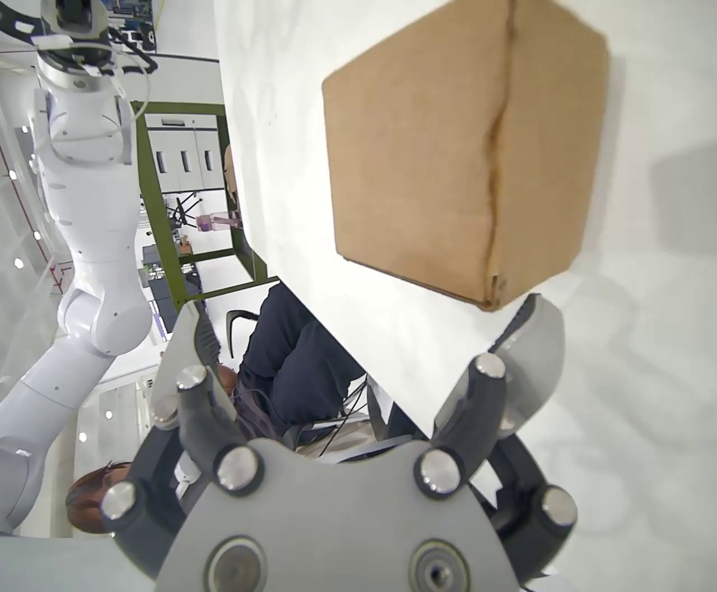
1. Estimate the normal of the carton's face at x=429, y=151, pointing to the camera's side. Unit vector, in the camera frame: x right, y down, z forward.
[-0.80, 0.29, -0.53]
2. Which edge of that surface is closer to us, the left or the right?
right
